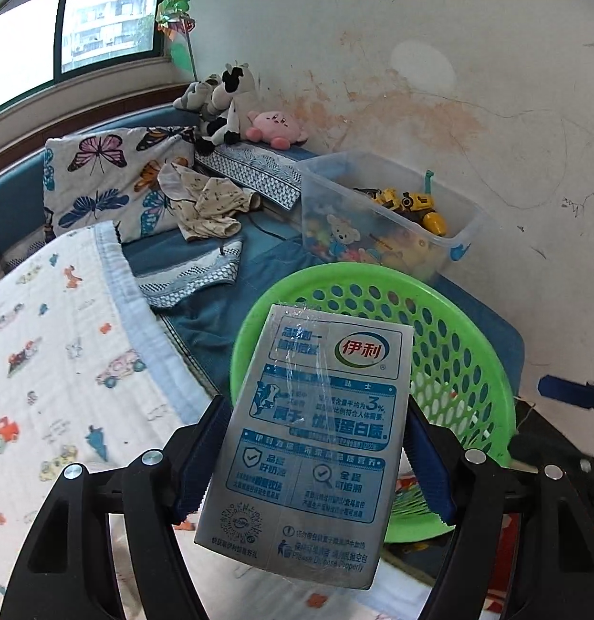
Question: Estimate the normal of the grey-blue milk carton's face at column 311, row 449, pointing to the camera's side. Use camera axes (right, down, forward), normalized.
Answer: (-0.08, -0.63, -0.77)

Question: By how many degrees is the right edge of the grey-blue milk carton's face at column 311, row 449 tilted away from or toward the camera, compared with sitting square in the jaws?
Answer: Toward the camera by 3 degrees.

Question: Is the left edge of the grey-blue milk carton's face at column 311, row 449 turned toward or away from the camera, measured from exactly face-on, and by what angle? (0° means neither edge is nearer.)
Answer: Away from the camera by 3 degrees.

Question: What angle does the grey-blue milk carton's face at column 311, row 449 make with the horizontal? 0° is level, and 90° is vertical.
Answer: 9 degrees.

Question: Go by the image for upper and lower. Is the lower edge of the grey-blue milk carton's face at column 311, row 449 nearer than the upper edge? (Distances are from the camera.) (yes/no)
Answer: Yes.

